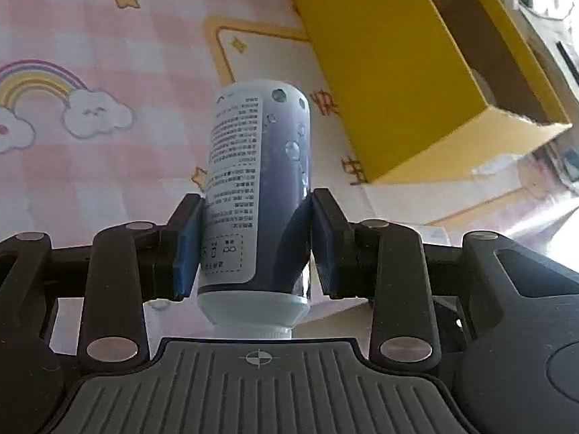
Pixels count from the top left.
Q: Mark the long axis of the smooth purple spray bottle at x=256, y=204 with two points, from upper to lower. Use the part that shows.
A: x=265, y=79 and x=246, y=329
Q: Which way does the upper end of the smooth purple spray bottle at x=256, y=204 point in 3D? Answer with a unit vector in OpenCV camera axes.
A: (0.04, -0.94, 0.33)
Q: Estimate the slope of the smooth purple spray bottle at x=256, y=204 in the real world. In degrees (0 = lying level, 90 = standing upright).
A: 9°
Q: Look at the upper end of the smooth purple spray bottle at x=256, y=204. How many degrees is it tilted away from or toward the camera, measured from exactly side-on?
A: Away by 22°
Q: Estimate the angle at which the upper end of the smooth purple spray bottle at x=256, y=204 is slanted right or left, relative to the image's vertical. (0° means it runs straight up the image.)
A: Right by 5°
